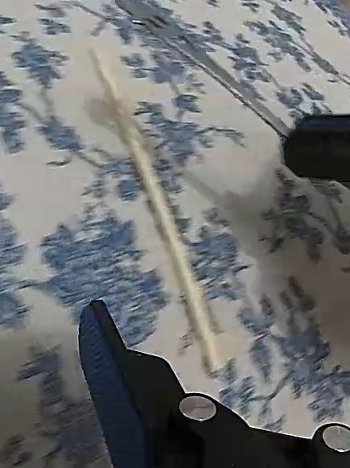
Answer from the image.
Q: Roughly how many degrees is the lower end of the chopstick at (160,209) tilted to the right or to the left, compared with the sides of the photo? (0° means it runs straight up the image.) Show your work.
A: Ends: lower (216,374); upper (92,49)
Result: To the right by 21 deg.
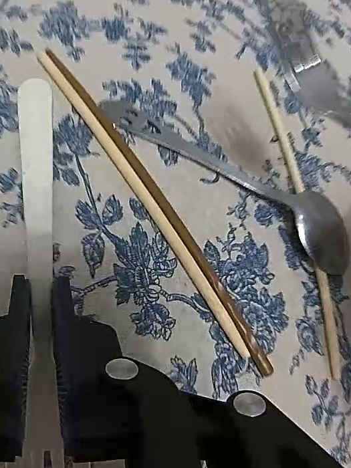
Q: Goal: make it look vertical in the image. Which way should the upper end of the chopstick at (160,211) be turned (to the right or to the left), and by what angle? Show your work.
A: Ends: upper (43,50); lower (264,378)
Result: Turn it to the right by 34 deg.
